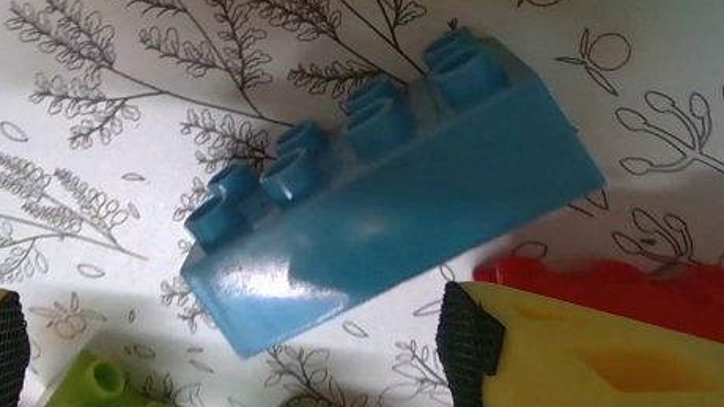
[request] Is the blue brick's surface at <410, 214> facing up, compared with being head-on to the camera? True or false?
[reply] False.
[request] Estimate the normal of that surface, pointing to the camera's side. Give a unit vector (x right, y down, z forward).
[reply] (0.02, 0.44, -0.90)
